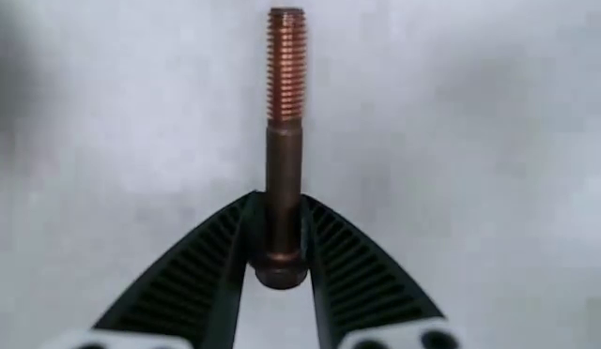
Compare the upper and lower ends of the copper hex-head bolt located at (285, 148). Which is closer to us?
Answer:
upper
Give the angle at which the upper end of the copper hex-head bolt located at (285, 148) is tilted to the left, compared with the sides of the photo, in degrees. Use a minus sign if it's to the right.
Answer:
-2
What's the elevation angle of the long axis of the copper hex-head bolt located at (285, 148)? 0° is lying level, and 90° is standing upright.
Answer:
11 deg
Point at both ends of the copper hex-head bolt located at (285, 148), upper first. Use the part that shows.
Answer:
(288, 7) and (281, 288)
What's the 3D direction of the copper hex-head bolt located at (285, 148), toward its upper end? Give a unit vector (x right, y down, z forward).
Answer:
(0.04, -0.94, -0.33)
